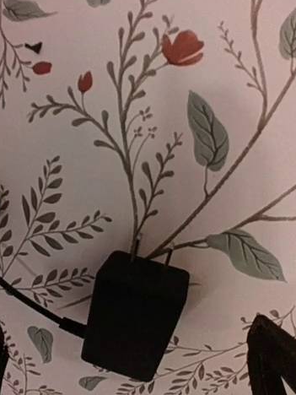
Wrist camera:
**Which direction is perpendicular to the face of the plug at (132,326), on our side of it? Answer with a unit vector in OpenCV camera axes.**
(-0.17, 0.22, -0.96)

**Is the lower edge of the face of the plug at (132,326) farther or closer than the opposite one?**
farther

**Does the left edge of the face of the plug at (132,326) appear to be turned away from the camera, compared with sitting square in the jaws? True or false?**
true

